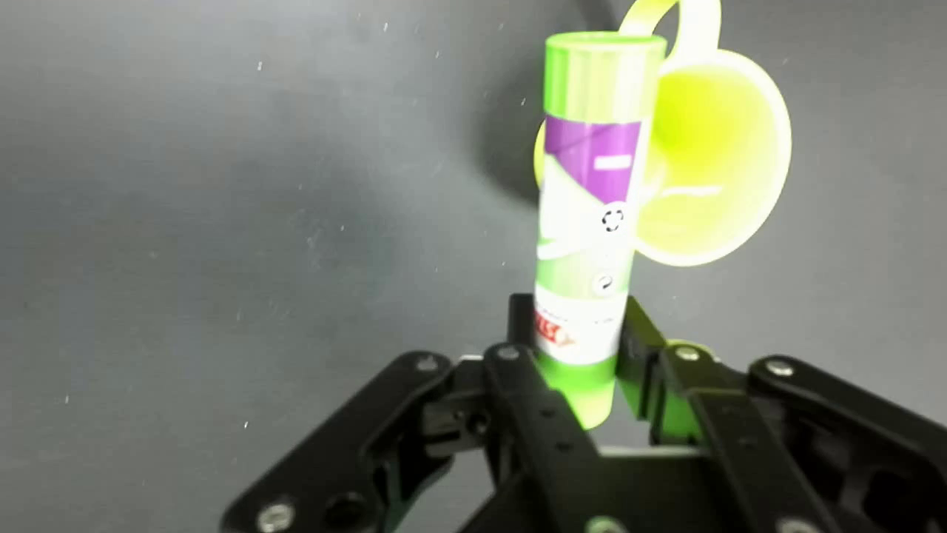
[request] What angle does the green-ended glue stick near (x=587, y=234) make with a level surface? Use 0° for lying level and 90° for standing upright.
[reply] 10°
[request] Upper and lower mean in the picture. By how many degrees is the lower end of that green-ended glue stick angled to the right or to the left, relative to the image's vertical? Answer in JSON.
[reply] {"direction": "left", "degrees": 5}
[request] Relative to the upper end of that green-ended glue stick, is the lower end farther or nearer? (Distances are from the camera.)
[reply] farther
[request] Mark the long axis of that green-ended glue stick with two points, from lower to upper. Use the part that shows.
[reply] (x=570, y=425) and (x=606, y=32)
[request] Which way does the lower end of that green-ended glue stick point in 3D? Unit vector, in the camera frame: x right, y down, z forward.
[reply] [0.00, 0.92, 0.40]
